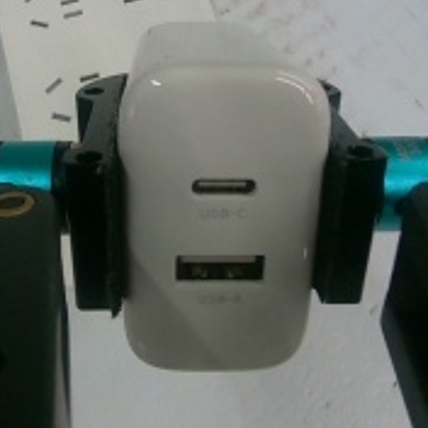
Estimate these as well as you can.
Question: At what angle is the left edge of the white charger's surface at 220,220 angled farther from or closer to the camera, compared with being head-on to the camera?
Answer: Closer by 6°.

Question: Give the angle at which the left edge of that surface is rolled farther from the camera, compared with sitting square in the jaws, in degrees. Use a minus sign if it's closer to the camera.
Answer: 1

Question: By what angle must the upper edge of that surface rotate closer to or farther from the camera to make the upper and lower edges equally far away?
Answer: Turn it farther from the camera by 28°.

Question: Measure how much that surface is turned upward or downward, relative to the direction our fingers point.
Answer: Down by 2°.

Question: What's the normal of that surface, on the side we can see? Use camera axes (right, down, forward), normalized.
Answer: [0.09, 0.46, -0.88]

